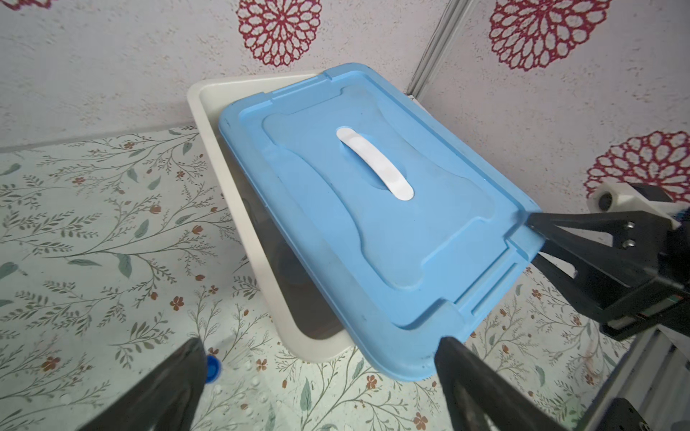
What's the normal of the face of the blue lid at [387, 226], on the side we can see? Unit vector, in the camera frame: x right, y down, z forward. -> [0.19, -0.53, -0.83]
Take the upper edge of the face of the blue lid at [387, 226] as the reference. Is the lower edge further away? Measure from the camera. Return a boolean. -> false
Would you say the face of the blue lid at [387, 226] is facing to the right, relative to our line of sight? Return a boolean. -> true
